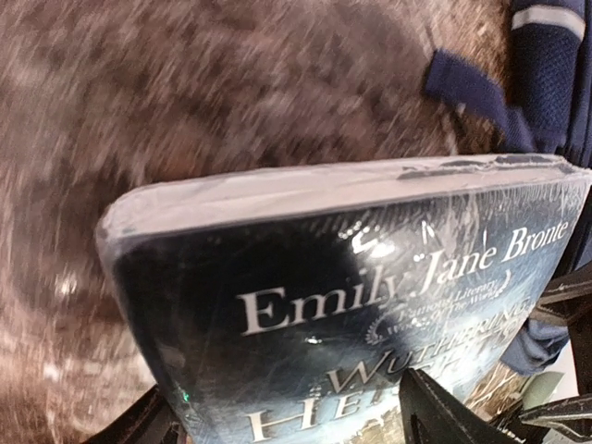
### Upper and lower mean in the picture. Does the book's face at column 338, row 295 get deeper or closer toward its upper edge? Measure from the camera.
closer

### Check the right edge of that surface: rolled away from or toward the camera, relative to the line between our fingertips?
away from the camera

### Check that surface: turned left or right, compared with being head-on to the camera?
right

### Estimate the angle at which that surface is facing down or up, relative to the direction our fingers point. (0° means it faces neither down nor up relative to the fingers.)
down by 5°

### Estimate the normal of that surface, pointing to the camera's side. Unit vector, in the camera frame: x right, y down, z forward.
[0.30, 0.46, -0.84]

